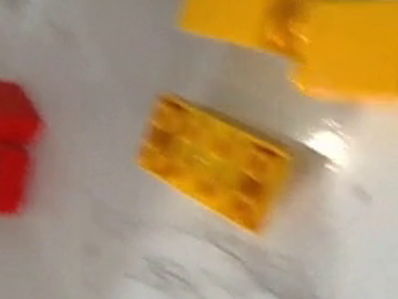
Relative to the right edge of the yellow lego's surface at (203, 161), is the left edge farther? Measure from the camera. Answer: Yes
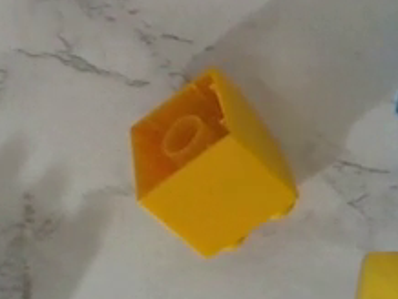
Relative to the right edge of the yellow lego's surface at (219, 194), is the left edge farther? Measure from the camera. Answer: No
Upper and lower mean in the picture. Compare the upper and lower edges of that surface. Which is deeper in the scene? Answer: Lower
